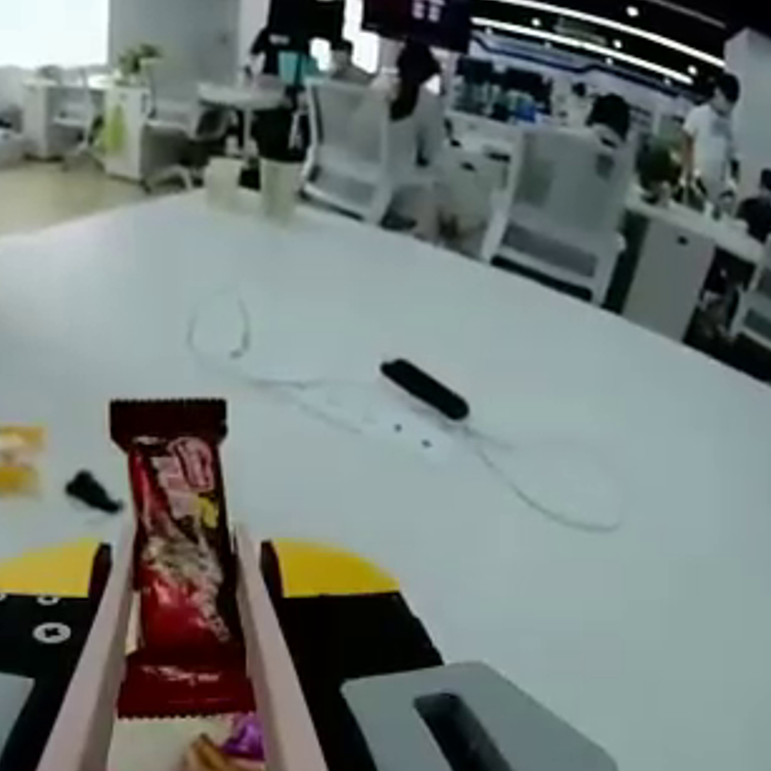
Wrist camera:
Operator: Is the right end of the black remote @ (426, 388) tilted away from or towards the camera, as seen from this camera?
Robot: towards
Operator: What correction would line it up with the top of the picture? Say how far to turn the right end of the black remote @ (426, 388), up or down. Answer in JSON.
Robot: {"turn": "up", "degrees": 35}
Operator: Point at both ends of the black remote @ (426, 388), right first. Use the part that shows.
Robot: (467, 417) and (384, 359)
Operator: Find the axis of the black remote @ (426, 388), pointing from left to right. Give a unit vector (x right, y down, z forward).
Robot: x=0.73, y=0.52, z=-0.45
